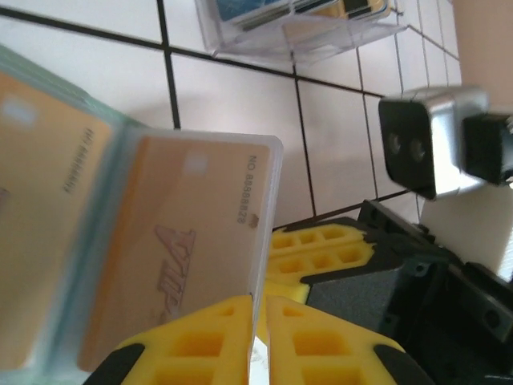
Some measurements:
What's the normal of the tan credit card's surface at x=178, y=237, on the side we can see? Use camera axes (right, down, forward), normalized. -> x=-0.37, y=-0.24, z=-0.90
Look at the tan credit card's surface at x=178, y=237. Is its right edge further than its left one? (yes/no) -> no
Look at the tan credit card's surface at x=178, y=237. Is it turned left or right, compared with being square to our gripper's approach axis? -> left
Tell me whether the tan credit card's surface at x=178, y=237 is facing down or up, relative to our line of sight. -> up
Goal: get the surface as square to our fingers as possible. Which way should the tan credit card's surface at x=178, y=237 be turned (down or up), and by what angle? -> turn it 41° down
